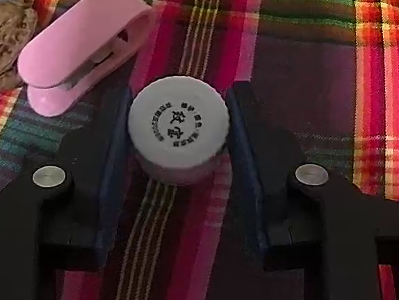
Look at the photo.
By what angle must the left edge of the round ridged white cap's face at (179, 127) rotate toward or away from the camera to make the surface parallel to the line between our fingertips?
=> Turn it 3° toward the camera
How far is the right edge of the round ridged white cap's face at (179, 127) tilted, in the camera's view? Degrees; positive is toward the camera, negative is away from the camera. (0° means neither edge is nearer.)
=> 2
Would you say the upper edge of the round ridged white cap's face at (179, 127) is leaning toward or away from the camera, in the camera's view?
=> Away
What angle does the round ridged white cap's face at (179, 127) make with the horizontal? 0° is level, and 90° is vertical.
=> 7°
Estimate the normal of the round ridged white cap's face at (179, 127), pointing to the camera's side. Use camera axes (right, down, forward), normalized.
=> x=0.00, y=-0.19, z=-0.98
